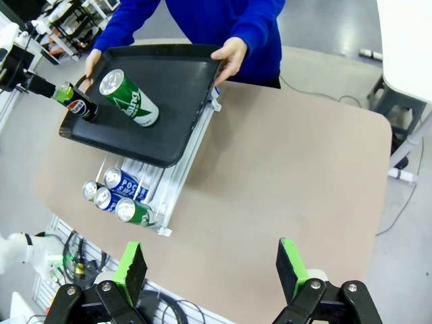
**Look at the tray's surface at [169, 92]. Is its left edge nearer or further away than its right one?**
Further away

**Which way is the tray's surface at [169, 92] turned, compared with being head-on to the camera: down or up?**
Up

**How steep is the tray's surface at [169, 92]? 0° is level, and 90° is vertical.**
3 degrees

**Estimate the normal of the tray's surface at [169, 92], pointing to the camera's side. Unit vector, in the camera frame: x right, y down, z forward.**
x=-0.29, y=-0.31, z=-0.91

